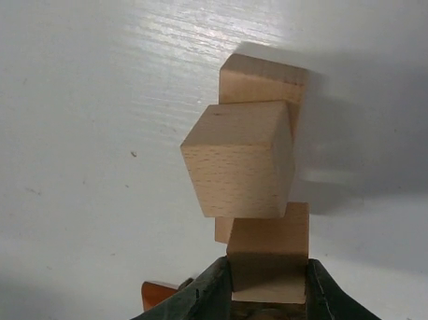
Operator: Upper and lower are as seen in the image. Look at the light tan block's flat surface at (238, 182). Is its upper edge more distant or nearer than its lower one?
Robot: nearer
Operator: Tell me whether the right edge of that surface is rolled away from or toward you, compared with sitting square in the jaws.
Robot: toward me
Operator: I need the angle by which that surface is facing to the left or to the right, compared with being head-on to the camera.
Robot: to the left by 18 degrees
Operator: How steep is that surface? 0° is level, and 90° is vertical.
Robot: 1 degree
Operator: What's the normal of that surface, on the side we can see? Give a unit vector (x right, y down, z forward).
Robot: (-0.30, 0.53, -0.79)
